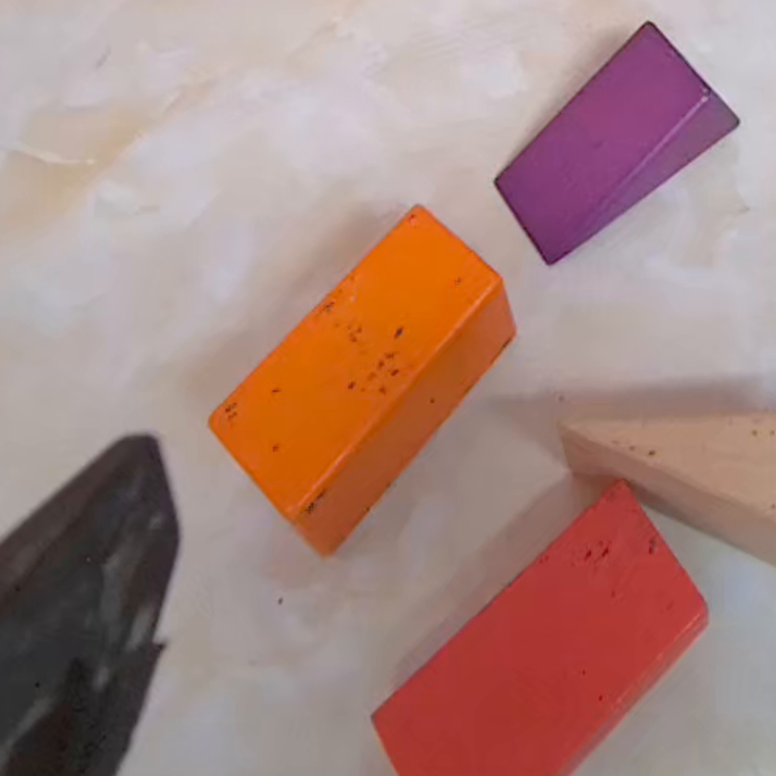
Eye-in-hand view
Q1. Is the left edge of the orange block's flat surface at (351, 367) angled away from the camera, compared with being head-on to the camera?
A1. Yes

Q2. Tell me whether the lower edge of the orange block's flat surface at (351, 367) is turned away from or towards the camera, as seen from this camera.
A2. Towards the camera

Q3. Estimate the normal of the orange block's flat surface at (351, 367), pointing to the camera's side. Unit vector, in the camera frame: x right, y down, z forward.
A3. [-0.22, -0.34, -0.92]

